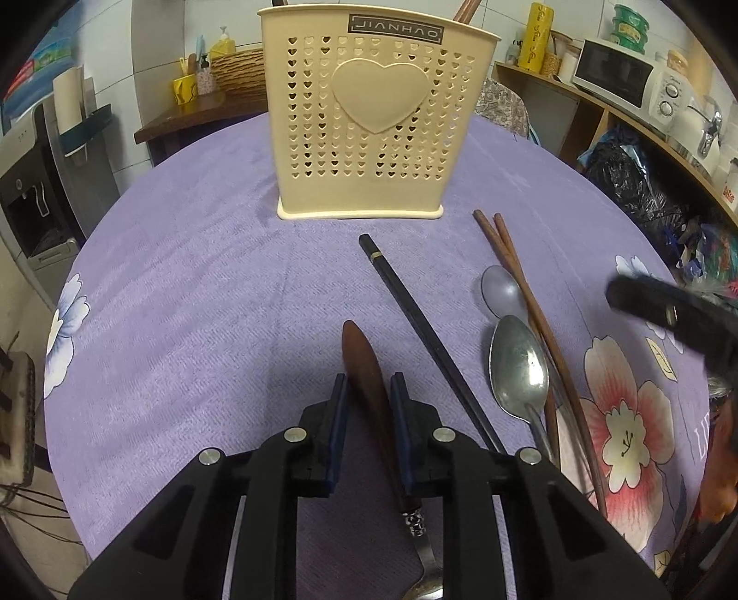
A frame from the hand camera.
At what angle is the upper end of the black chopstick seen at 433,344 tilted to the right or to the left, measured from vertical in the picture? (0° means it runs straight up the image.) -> 32° to the left
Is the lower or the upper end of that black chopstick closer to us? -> The lower end
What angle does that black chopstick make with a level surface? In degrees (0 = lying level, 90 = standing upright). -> 1°
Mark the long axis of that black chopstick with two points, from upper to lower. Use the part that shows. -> 360,235 and 500,455
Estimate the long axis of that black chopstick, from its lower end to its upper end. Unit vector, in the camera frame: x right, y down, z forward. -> (-0.43, -0.74, 0.51)
